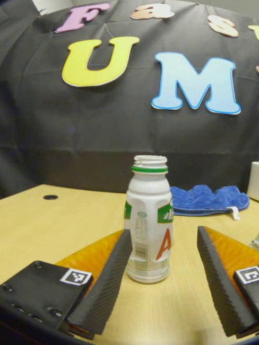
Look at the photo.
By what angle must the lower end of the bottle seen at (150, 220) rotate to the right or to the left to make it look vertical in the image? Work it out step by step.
Ends: lower (150, 283); upper (151, 155)
Result: 0 degrees.

